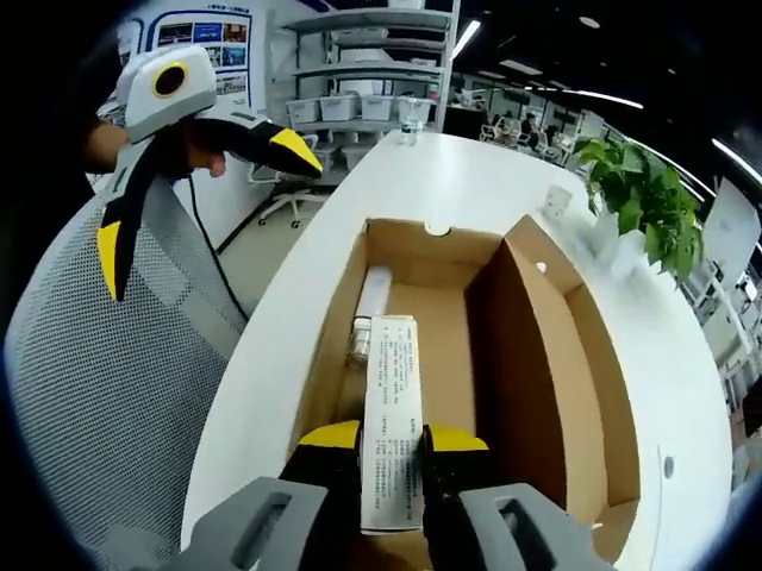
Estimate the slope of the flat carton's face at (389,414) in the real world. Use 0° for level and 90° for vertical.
2°
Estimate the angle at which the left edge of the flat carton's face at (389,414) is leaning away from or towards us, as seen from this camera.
6° towards us
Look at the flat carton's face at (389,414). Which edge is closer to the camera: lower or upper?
the lower edge
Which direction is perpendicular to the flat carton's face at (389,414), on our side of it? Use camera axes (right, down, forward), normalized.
x=0.07, y=-0.73, z=-0.68
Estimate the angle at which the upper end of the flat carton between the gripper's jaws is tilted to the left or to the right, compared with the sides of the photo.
1° to the left
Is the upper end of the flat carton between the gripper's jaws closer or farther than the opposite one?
farther
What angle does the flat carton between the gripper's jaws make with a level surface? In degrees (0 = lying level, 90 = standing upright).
1°
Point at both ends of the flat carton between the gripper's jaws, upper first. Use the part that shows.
(390,315) and (393,535)
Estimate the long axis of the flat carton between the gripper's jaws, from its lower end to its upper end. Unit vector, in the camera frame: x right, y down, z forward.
x=0.02, y=-0.68, z=0.73
